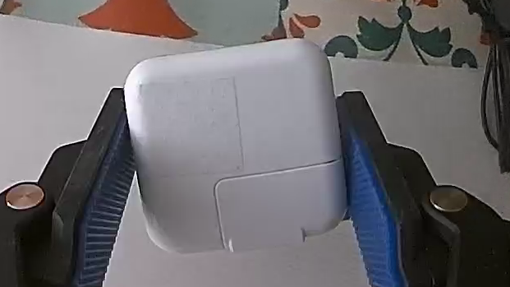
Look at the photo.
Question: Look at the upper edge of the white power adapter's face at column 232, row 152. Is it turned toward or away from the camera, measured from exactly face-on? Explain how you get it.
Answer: Normal (right, down, forward): x=0.05, y=0.16, z=-0.99
Result: Toward the camera

